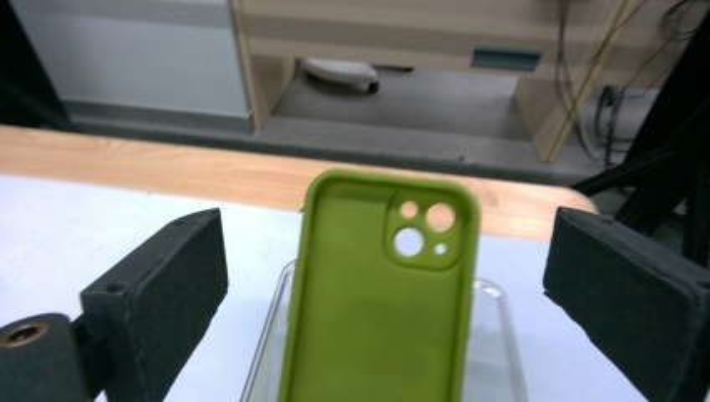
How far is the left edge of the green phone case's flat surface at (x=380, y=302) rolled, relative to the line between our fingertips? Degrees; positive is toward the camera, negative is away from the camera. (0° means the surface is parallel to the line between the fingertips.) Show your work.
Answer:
Normal (right, down, forward): x=-0.02, y=-0.13, z=-0.99
Line between the fingertips: x=1.00, y=0.01, z=0.01
Result: -2
